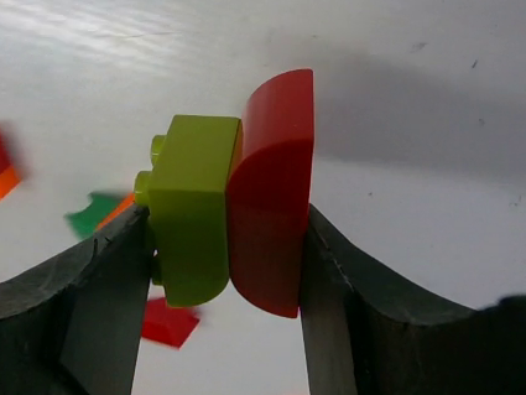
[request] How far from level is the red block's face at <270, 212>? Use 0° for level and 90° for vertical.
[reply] 9 degrees.
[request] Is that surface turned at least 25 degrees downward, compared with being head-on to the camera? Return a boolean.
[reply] True
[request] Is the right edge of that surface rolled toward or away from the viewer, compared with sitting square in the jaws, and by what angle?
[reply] Toward by 3 degrees.
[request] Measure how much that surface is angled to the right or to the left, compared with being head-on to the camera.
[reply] Left by 1 degree.
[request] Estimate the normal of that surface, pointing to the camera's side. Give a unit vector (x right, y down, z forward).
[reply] x=-0.02, y=0.65, z=-0.76
